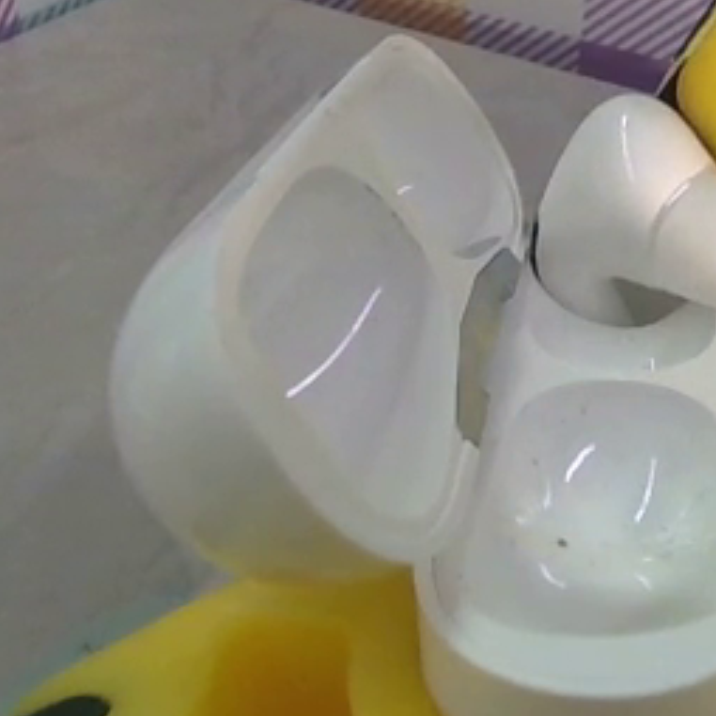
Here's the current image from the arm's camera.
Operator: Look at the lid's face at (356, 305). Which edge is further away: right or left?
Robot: Right
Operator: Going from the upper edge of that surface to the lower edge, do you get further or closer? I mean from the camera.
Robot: Closer
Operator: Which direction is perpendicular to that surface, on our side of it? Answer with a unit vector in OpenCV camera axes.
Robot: (0.75, -0.46, -0.48)
